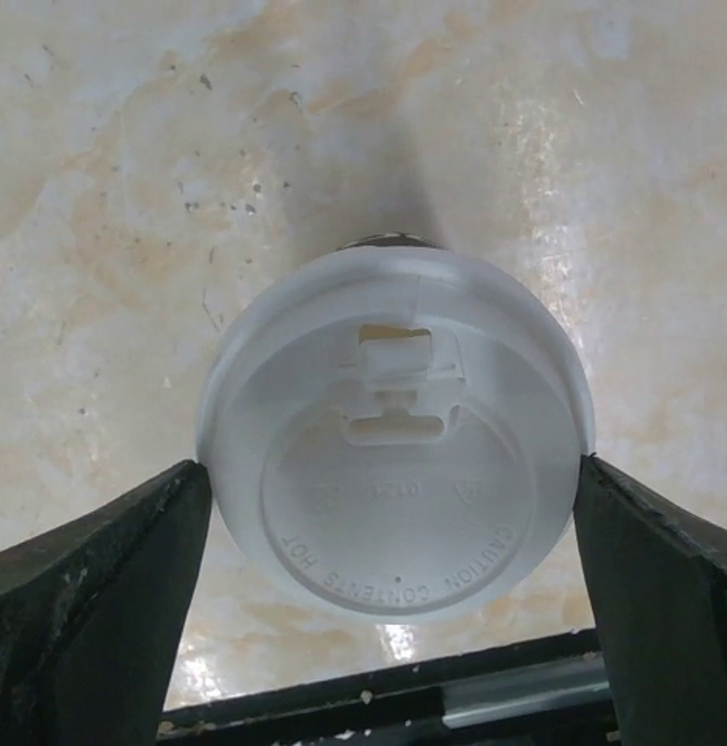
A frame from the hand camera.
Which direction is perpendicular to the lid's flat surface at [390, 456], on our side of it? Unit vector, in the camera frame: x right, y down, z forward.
[-0.06, 0.39, -0.92]
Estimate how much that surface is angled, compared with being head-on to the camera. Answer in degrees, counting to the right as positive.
-2
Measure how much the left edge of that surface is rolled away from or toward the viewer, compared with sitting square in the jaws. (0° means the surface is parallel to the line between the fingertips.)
Away by 1°
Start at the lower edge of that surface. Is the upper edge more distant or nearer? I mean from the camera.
Nearer
